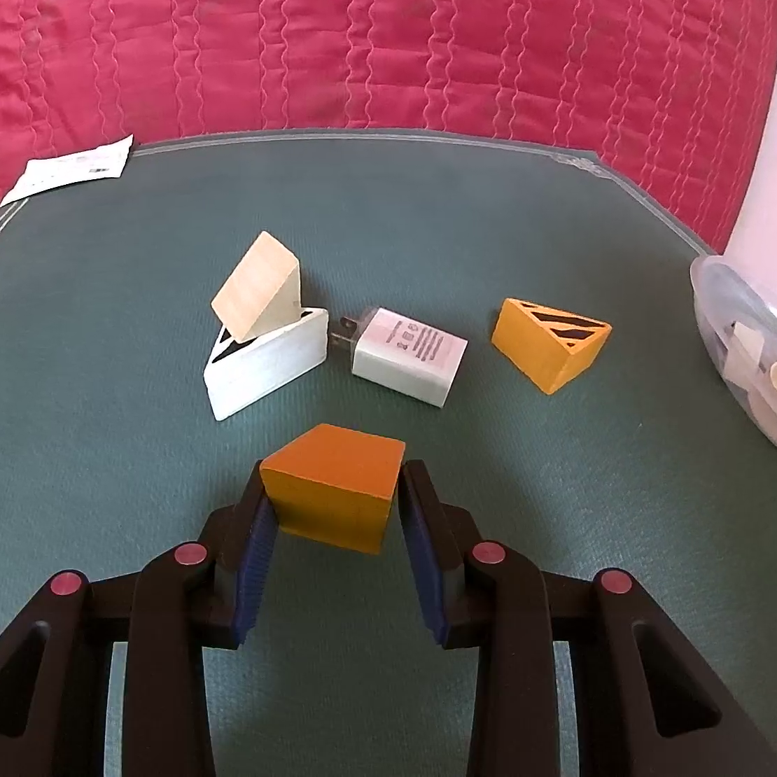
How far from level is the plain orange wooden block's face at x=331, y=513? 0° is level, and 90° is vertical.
76°
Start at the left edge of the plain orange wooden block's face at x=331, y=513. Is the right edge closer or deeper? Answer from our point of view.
closer
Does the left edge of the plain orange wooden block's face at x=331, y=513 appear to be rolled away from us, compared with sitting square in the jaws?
yes
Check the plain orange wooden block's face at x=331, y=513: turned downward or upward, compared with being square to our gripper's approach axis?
down
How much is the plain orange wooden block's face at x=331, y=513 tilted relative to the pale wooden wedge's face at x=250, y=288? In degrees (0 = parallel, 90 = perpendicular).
44°
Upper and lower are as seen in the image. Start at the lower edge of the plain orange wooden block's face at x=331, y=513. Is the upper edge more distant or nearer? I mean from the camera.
nearer
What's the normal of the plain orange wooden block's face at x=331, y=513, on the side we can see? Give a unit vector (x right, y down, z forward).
x=-0.12, y=0.56, z=-0.82
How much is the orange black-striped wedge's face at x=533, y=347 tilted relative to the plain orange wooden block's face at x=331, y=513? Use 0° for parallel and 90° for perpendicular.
48°
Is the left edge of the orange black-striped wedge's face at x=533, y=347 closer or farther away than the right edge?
farther away
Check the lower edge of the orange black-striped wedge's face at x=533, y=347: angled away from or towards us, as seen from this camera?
away
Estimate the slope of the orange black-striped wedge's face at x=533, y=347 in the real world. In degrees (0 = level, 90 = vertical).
90°
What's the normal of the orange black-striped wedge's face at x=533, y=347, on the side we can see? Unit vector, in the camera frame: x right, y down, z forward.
x=-0.81, y=0.37, z=-0.45
